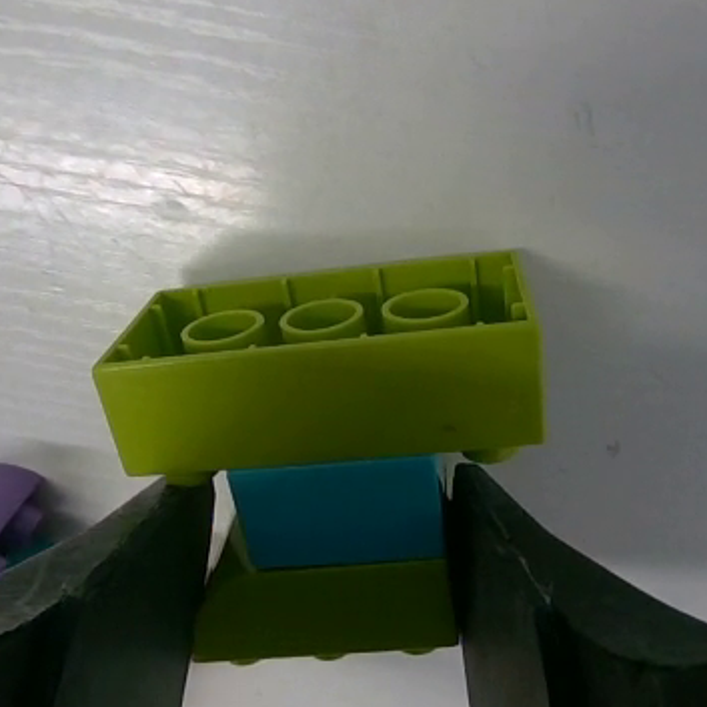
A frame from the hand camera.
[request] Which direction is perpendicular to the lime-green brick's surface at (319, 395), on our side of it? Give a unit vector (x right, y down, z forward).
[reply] (-0.06, 0.41, -0.91)
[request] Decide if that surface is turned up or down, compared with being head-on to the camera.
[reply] down
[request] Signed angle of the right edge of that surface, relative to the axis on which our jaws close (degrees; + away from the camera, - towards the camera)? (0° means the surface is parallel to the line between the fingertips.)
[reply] -3
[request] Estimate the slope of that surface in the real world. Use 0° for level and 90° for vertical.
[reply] 2°
